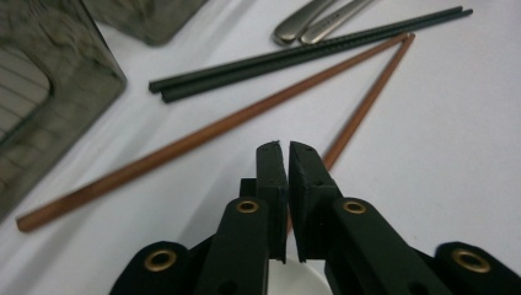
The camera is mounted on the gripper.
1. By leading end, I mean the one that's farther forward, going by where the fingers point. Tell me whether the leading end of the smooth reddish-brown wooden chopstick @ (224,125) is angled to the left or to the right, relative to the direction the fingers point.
right
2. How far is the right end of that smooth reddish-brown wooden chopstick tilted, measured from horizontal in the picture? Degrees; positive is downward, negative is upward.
-26
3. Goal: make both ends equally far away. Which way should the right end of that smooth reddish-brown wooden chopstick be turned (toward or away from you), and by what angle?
turn it toward me by 20°
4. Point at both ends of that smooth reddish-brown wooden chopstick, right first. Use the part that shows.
(406,35) and (18,228)
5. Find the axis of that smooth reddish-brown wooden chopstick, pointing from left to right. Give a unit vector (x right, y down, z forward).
x=0.84, y=-0.46, z=0.28
